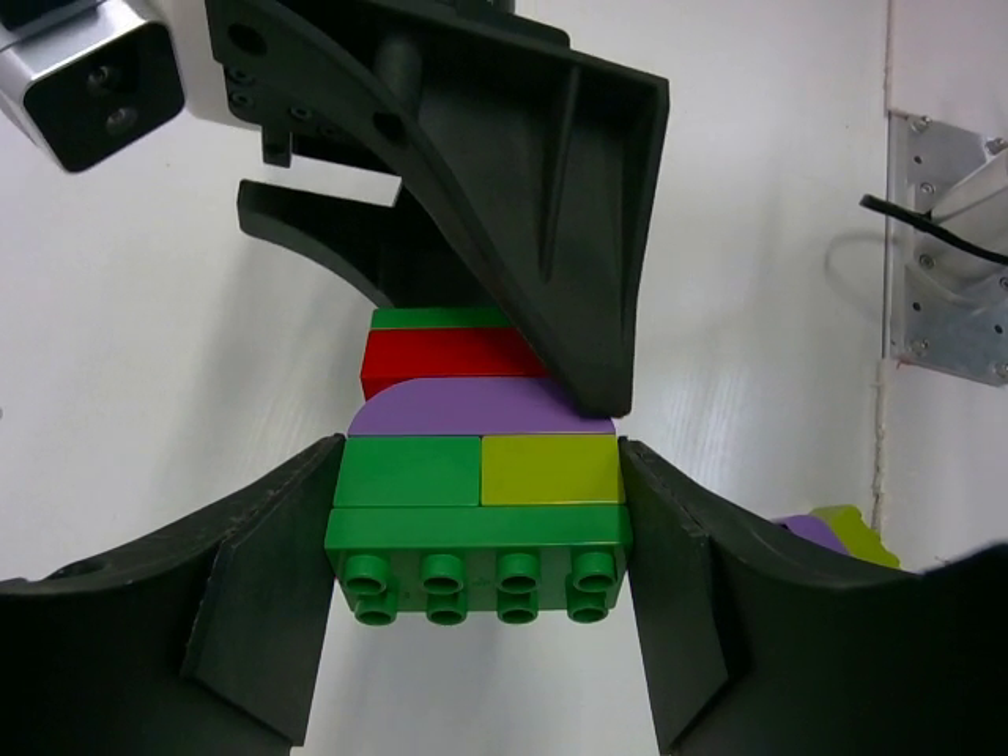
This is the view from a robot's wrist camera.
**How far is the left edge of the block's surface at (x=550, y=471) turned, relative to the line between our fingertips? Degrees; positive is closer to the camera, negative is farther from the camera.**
0

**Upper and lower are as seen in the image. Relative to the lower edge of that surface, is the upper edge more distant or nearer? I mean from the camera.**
more distant

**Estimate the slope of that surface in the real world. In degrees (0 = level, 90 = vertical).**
25°

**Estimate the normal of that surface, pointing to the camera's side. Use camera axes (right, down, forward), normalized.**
x=0.00, y=-0.66, z=-0.75

